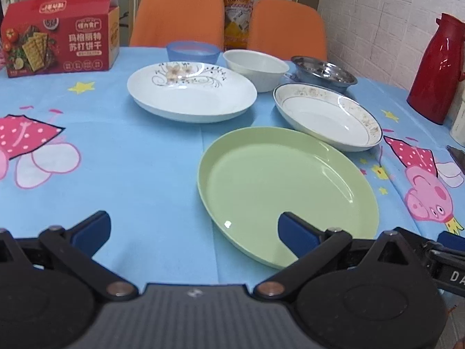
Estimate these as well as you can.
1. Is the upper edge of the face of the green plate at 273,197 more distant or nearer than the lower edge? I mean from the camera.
More distant
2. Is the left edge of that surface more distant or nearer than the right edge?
Nearer
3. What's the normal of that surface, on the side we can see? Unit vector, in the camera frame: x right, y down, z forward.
[0.16, -0.72, -0.67]
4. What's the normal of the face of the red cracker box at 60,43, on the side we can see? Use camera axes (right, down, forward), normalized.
[0.23, 0.67, -0.71]
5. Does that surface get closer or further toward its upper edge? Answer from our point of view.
Closer
